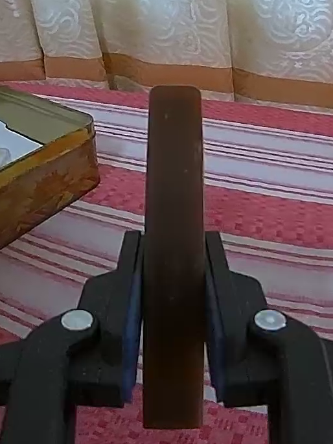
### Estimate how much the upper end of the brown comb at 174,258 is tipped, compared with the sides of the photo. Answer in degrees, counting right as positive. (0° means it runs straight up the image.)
1

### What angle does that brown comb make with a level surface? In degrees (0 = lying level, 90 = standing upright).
42°.

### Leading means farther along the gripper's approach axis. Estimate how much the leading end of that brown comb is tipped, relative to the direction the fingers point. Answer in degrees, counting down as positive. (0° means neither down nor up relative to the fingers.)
-55

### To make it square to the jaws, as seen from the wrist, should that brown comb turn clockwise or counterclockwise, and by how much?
Turn it 1° counterclockwise.

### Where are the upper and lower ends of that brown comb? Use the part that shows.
176,86 and 172,428

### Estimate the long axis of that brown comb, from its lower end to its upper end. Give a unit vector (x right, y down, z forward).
(0.01, -0.99, 0.15)

